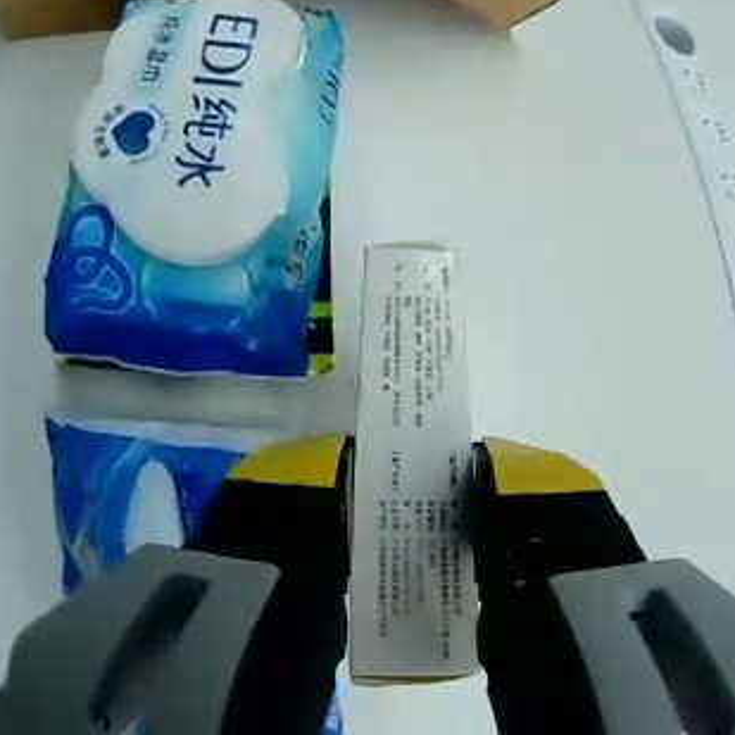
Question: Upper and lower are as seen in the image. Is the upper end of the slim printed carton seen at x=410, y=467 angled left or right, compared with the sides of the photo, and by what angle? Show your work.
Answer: Ends: upper x=404, y=243; lower x=418, y=684
Result: left by 2 degrees

